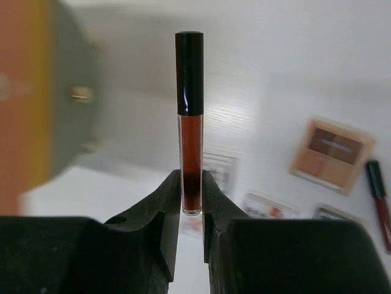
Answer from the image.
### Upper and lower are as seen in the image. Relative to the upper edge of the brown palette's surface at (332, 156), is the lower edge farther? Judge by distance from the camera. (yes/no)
yes

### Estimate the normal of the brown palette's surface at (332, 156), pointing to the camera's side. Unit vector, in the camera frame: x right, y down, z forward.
[-0.34, 0.14, -0.93]

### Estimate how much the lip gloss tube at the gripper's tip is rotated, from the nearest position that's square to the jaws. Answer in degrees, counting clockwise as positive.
-1

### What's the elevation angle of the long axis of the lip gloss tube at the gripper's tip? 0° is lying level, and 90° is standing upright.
15°

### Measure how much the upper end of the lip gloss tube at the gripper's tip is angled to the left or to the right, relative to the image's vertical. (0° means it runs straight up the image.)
left by 1°

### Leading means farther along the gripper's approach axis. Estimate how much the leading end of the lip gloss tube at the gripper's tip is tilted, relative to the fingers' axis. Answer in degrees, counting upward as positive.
64

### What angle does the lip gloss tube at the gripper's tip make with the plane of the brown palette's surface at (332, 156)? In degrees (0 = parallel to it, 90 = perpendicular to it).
15°

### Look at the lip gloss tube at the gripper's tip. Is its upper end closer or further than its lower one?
closer

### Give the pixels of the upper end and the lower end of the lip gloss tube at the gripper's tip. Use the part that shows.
(188, 31) and (193, 215)

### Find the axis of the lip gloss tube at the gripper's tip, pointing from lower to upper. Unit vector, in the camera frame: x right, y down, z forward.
[-0.02, -0.91, -0.40]

